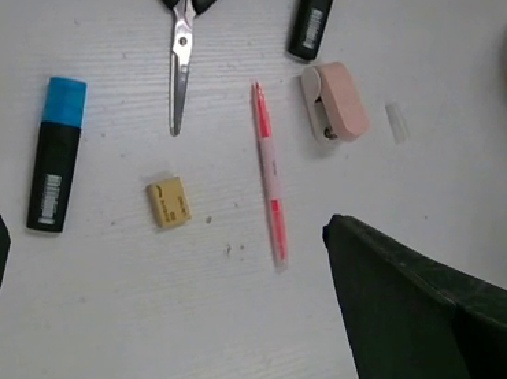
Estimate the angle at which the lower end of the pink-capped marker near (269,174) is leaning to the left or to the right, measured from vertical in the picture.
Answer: 8° right
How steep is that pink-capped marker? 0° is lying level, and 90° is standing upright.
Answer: 1°
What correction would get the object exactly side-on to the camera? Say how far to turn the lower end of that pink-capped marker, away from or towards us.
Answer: Turn it 2° away from us
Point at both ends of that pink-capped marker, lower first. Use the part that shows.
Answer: (282,268) and (256,81)
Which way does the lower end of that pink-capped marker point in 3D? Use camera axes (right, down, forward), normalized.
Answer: [0.13, 0.99, -0.02]
